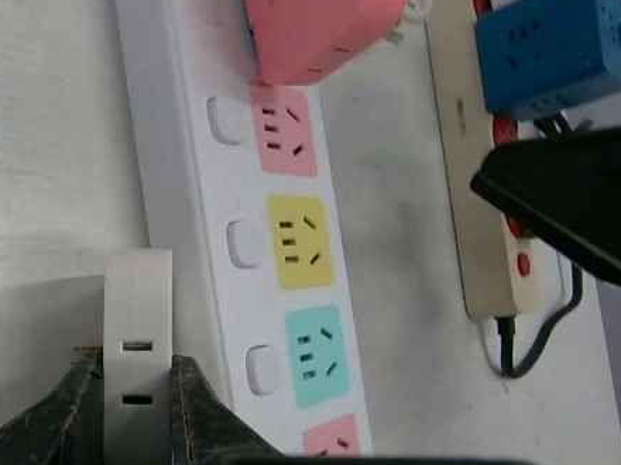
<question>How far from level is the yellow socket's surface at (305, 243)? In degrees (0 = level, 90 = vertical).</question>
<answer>2°</answer>
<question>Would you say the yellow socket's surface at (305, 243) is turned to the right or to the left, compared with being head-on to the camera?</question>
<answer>to the right</answer>
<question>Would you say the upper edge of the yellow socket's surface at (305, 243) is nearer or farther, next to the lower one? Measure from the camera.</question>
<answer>farther</answer>
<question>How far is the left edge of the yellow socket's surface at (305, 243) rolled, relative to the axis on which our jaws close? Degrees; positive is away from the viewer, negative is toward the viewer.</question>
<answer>-38</answer>
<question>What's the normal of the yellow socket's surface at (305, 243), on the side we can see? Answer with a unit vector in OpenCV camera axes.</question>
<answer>x=0.78, y=-0.20, z=-0.59</answer>
